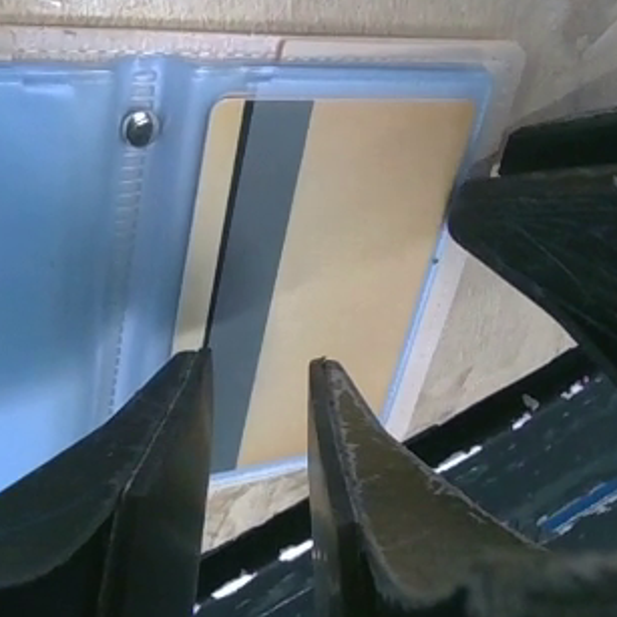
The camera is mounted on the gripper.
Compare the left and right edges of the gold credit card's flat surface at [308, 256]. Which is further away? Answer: Right
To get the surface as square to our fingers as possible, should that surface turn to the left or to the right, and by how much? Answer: Turn it 30 deg left
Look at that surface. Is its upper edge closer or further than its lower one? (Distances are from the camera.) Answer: Closer
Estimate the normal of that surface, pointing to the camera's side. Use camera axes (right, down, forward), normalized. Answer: (0.50, 0.54, -0.68)
